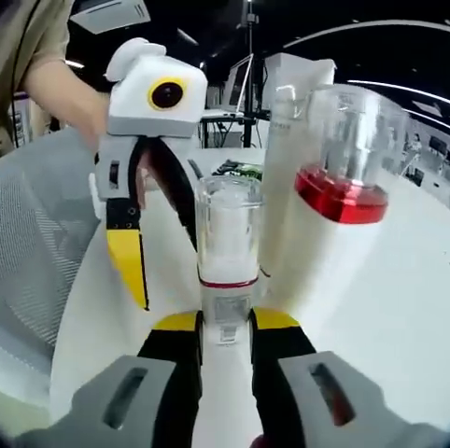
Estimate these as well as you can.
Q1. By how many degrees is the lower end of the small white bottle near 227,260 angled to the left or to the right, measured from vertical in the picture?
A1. To the left by 1 degree.

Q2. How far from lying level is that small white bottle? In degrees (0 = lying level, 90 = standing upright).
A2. 79 degrees.

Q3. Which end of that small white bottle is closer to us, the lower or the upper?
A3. The upper end.

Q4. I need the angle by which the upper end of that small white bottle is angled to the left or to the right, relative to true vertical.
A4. To the left by 1 degree.

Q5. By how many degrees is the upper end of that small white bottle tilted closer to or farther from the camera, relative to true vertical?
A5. Farther from the camera by 11 degrees.

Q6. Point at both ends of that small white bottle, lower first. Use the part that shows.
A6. 225,344 and 228,176

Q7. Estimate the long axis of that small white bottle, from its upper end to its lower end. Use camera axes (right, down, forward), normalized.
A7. [-0.01, 0.93, 0.38]

